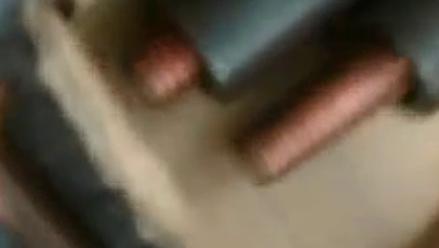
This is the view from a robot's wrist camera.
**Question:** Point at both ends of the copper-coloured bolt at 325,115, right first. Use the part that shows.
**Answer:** 406,57 and 251,168

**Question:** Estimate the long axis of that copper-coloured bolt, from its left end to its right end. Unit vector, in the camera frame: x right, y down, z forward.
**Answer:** (0.80, -0.59, 0.13)

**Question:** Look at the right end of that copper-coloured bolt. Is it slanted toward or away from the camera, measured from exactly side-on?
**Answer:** away

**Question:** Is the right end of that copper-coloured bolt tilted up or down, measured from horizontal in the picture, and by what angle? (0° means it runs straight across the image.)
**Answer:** up by 36 degrees

